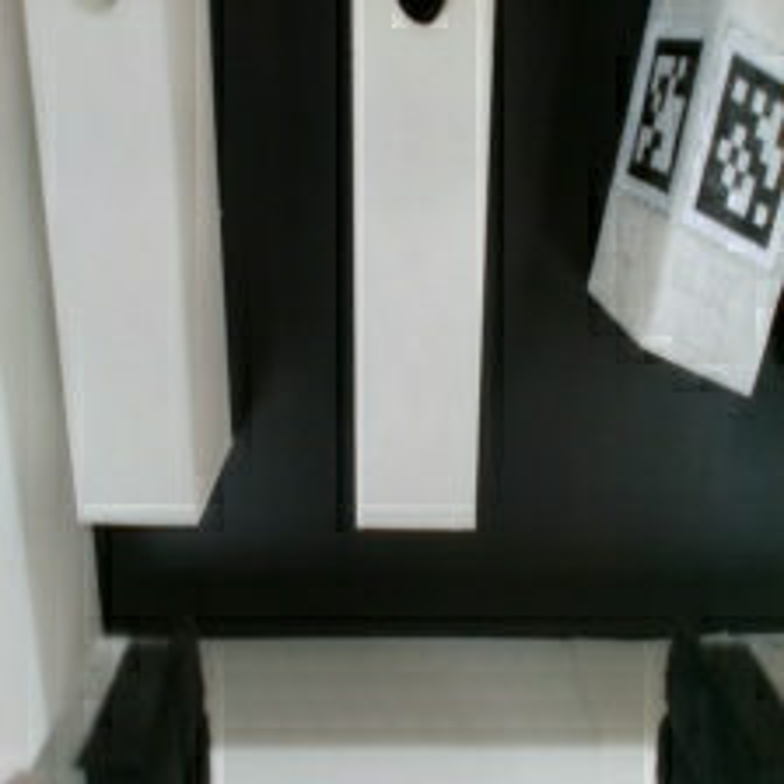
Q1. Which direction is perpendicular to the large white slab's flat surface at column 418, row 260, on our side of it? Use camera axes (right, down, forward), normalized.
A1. (-0.02, 0.33, -0.94)

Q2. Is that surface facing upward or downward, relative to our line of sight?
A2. down

